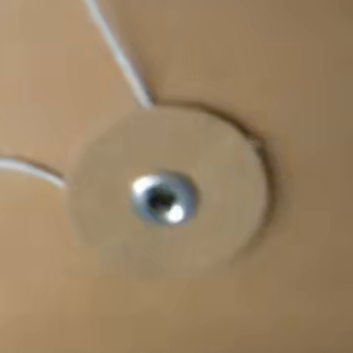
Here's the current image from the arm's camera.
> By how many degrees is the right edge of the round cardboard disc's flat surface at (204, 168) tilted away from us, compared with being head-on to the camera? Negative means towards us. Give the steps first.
Normal (right, down, forward): x=0.01, y=0.52, z=-0.85
Result: 3
